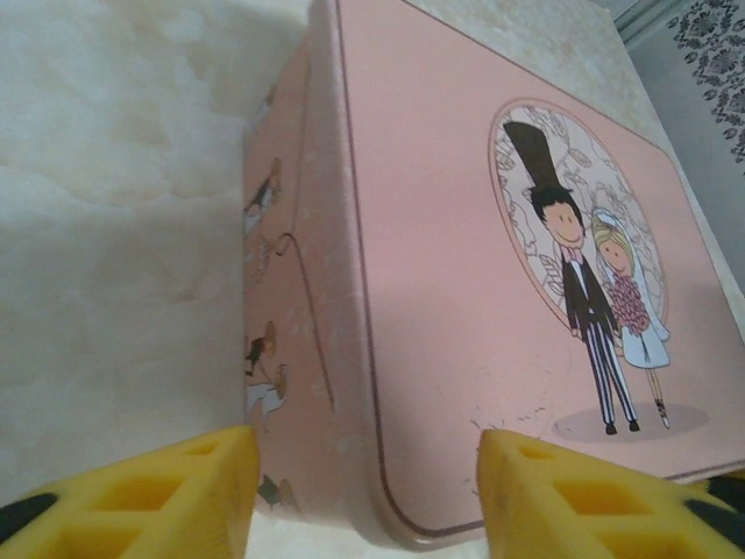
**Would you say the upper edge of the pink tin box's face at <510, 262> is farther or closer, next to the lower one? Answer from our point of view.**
farther

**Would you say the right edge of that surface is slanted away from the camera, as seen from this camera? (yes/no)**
yes

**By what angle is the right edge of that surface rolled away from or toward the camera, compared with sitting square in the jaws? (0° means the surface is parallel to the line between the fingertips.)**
away from the camera by 33°

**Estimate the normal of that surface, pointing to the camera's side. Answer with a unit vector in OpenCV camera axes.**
x=0.55, y=-0.34, z=-0.77

